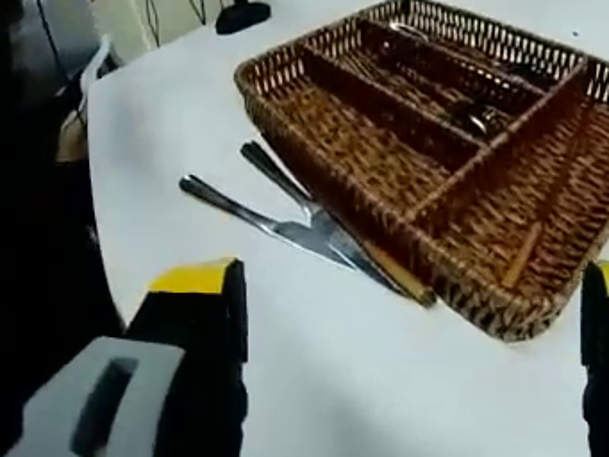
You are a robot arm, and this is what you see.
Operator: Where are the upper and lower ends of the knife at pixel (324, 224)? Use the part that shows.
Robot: (248, 141) and (406, 300)
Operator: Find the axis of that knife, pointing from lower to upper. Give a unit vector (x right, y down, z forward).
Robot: (-0.53, -0.59, 0.60)
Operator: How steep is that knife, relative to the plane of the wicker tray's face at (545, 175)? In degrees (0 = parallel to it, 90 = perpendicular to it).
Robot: 0°.
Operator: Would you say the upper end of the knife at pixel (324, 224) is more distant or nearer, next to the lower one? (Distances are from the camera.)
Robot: More distant.
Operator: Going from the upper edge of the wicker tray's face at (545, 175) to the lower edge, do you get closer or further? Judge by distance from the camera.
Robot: Closer.
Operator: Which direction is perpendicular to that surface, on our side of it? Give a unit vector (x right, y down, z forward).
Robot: (-0.27, -0.56, -0.79)
